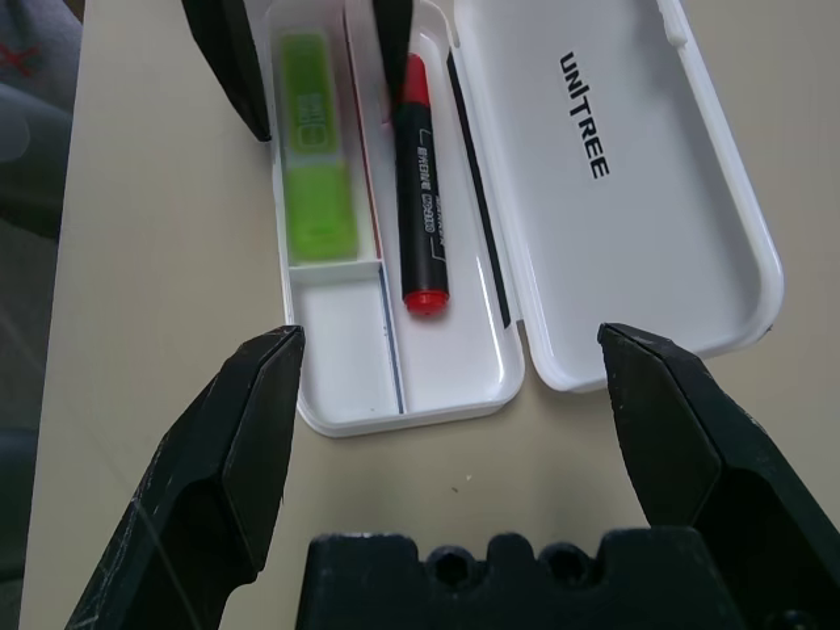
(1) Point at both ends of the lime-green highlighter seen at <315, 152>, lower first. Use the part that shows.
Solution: <326, 260> and <303, 31>
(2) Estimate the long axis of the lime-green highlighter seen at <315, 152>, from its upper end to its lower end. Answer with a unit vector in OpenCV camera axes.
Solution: (0.15, 0.95, -0.27)
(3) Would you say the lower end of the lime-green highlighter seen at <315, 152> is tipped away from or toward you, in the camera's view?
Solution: Toward me.
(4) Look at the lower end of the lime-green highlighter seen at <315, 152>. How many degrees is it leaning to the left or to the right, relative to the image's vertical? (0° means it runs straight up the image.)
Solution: 6 deg to the right.
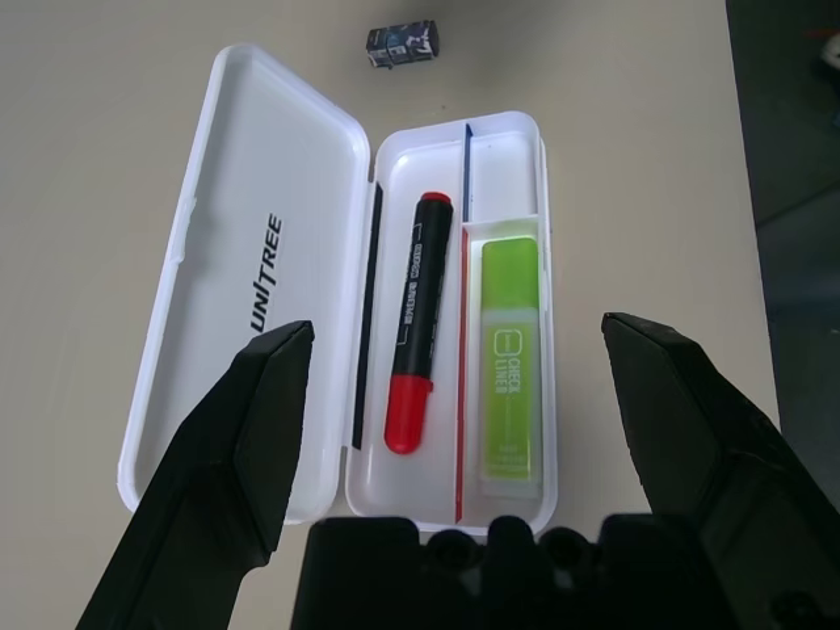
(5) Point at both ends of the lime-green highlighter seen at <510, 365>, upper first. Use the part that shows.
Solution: <510, 238> and <509, 497>
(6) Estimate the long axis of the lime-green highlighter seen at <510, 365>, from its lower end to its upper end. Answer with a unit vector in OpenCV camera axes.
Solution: (0.05, -0.95, 0.31)
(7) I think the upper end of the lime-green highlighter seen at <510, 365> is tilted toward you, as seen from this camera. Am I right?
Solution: No.
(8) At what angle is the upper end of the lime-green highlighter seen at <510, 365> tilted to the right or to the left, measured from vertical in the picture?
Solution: 0 deg.
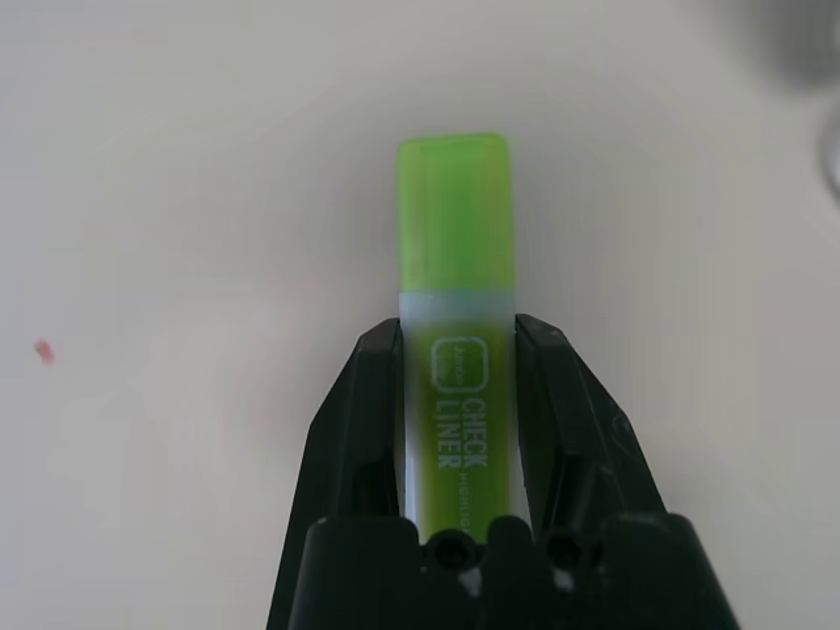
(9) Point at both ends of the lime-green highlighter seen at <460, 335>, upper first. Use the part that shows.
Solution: <451, 135> and <470, 541>
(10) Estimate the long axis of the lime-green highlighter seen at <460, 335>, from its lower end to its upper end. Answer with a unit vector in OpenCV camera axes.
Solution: (-0.04, -1.00, 0.07)
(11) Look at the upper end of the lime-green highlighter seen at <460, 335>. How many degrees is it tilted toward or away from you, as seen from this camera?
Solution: 2 deg away from me.
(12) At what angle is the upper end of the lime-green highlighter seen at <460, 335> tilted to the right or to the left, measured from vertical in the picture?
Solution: 3 deg to the left.
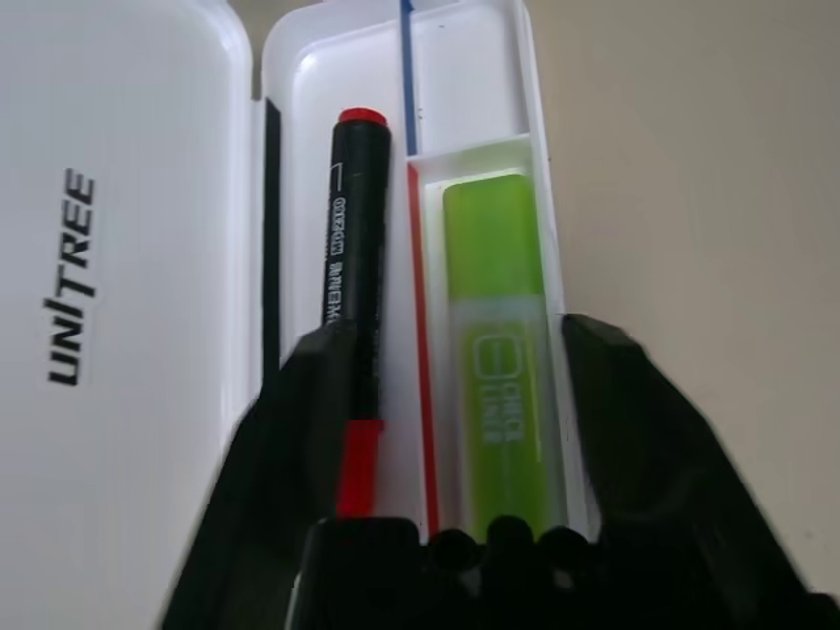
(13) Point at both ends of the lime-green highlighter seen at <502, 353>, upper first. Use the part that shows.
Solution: <488, 177> and <516, 538>
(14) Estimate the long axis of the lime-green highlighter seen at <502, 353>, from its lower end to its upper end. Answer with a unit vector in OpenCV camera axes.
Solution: (-0.05, -0.98, 0.19)
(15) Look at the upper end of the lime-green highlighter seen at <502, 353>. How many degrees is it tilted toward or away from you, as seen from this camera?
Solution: 7 deg away from me.
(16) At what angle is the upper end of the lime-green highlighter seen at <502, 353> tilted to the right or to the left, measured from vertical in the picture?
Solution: 4 deg to the left.
